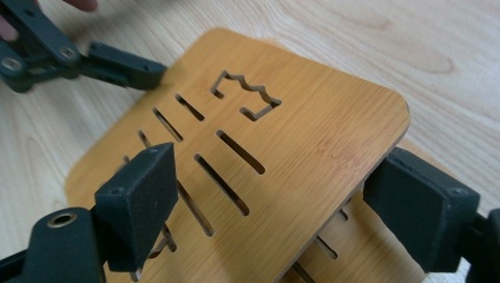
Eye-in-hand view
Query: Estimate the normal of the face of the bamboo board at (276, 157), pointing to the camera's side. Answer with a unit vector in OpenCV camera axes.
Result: (-0.41, -0.41, -0.81)
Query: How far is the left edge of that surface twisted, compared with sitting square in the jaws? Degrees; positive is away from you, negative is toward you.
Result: 25
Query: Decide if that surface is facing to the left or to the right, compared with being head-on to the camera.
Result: left
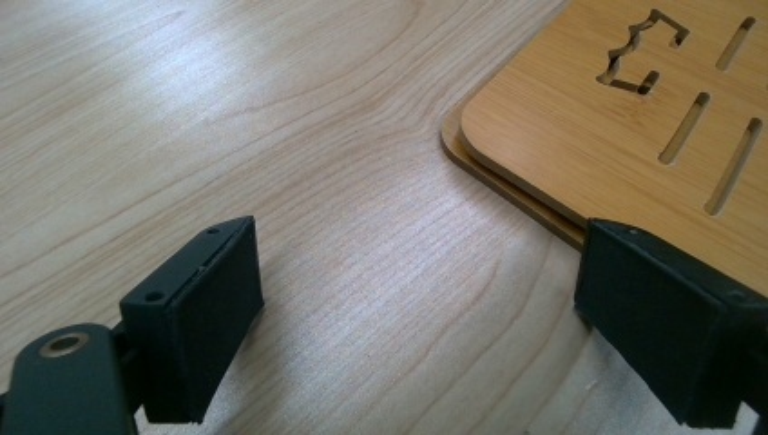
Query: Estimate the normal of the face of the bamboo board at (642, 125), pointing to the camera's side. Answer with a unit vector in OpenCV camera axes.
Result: (0.00, -0.46, -0.89)
